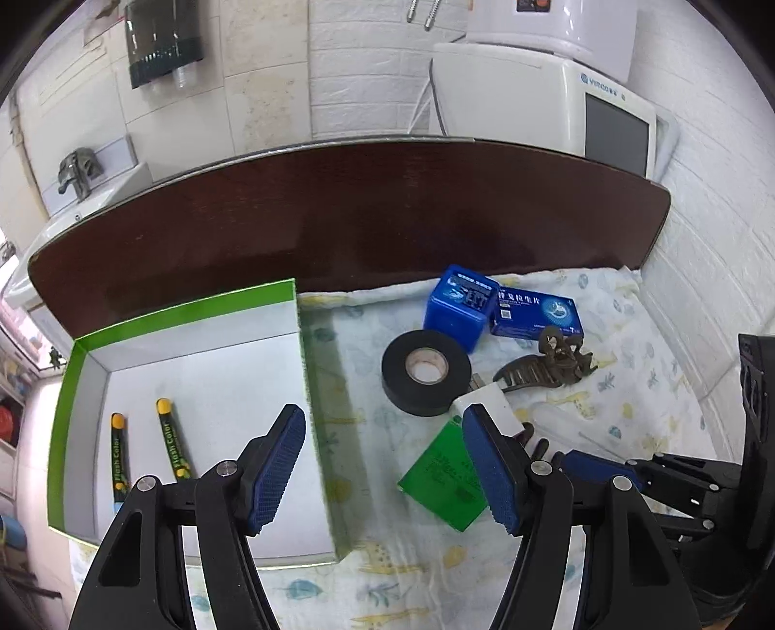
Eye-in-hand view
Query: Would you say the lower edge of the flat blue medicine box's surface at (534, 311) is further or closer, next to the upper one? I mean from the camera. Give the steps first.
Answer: Normal (right, down, forward): [0.02, -0.62, -0.78]
Result: Closer.
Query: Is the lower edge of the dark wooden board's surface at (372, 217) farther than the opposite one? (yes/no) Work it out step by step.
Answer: Normal (right, down, forward): [0.20, 0.73, -0.65]
Result: Yes.
